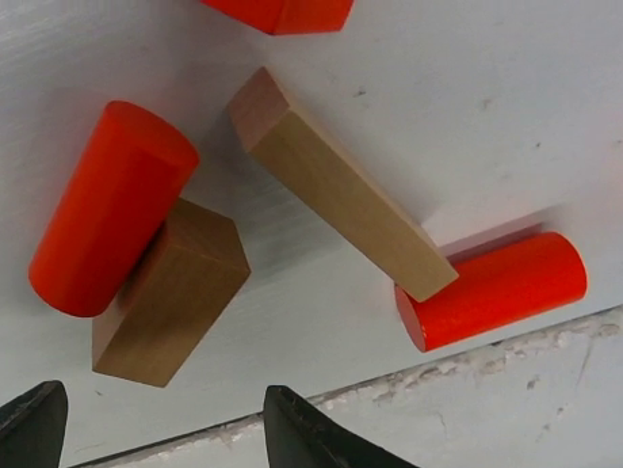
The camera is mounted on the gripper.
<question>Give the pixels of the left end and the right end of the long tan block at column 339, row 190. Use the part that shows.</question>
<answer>column 238, row 92 and column 441, row 291</answer>
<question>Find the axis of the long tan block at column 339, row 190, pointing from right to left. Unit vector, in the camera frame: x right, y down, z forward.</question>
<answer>[-0.59, -0.52, -0.62]</answer>
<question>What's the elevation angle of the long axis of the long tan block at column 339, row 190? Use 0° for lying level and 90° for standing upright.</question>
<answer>0°.</answer>
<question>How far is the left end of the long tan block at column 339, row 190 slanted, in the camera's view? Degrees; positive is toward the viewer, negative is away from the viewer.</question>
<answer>40</answer>
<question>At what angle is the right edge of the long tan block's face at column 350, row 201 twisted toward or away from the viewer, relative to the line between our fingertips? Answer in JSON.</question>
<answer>{"direction": "away", "degrees": 9}</answer>
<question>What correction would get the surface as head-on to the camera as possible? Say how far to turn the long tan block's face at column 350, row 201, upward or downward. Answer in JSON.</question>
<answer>{"turn": "up", "degrees": 35}</answer>
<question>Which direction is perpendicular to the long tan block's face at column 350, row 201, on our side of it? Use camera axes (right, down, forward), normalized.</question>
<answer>[0.31, 0.58, -0.76]</answer>
